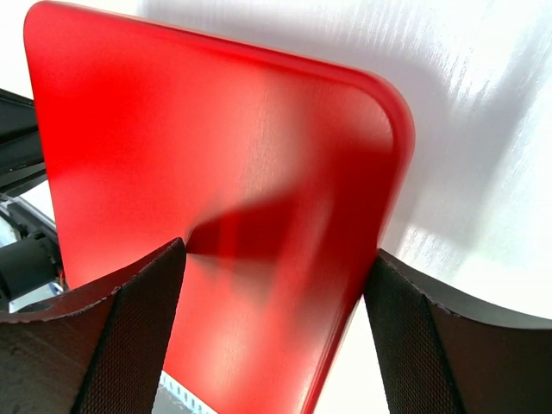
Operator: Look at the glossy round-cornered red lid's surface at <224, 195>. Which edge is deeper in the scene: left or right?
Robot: the left edge
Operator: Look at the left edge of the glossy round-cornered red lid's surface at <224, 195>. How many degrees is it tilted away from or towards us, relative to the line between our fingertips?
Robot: away from us by 28 deg
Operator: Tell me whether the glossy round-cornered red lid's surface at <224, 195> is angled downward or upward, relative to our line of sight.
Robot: downward
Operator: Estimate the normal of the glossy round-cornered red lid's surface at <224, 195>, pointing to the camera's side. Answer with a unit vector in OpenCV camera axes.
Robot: [-0.48, 0.31, -0.82]
